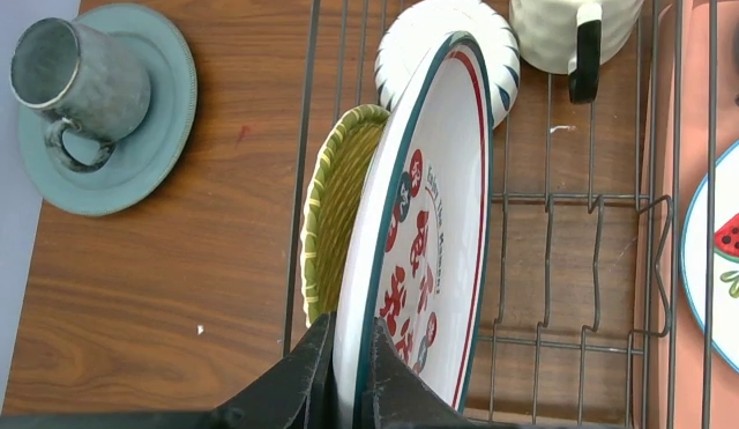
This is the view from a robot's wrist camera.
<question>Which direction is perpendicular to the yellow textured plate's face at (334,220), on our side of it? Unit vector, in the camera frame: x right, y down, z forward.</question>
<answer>(0.93, -0.02, -0.37)</answer>
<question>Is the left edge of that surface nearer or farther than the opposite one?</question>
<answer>nearer</answer>
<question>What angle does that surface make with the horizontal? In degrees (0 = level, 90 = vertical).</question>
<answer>84 degrees</answer>
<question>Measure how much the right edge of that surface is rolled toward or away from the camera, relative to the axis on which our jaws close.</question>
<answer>away by 68 degrees</answer>
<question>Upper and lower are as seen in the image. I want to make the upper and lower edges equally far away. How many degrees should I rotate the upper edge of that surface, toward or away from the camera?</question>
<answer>turn it toward the camera by 2 degrees</answer>
